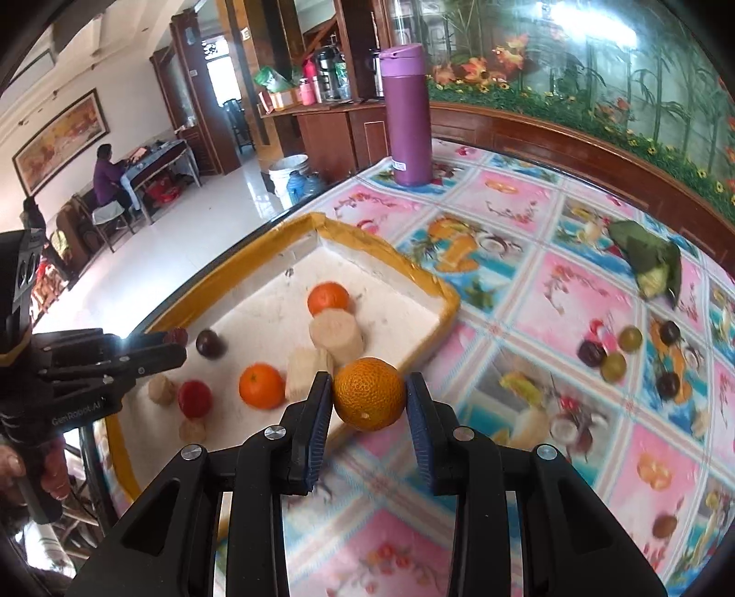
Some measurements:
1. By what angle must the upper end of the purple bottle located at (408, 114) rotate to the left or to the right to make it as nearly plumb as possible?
turn it 1 degree left
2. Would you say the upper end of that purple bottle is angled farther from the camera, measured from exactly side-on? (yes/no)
no
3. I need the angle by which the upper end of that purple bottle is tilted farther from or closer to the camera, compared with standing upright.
0 degrees
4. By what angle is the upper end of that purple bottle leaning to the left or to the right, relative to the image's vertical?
4 degrees left
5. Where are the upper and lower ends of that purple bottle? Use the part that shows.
(401, 44) and (412, 186)
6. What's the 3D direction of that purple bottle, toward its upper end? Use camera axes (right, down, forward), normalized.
(-0.12, -0.68, -0.73)
